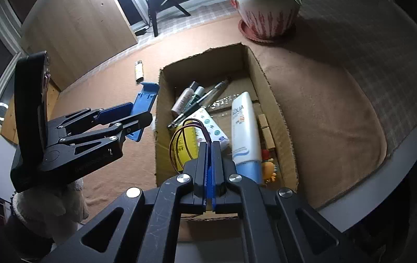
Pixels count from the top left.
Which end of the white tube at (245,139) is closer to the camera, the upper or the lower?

Lower

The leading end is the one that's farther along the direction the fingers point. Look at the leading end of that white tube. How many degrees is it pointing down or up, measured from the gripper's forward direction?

Up by 37 degrees

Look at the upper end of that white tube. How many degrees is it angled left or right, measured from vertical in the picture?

Left by 8 degrees

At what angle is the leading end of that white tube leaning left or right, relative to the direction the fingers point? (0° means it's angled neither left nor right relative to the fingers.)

Left by 1 degree

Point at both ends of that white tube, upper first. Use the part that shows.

(238,92) and (250,185)

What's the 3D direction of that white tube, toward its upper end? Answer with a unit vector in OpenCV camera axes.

[-0.01, -0.88, 0.48]

